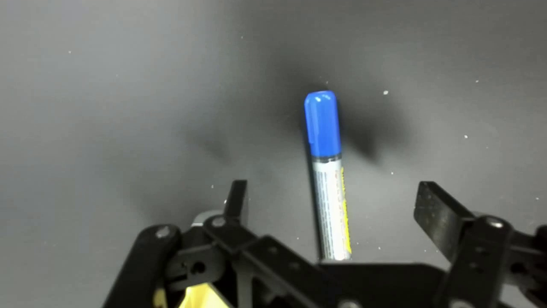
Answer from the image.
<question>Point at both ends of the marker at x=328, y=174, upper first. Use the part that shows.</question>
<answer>x=319, y=91 and x=337, y=260</answer>
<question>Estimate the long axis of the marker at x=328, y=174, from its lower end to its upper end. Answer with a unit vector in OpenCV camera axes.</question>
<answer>(-0.15, -0.96, -0.25)</answer>
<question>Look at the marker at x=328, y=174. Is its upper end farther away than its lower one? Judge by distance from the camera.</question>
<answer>No.</answer>
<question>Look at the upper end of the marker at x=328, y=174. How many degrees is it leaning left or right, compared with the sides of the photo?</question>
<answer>6 deg left.</answer>
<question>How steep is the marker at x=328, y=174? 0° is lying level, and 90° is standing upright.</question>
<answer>0 deg.</answer>
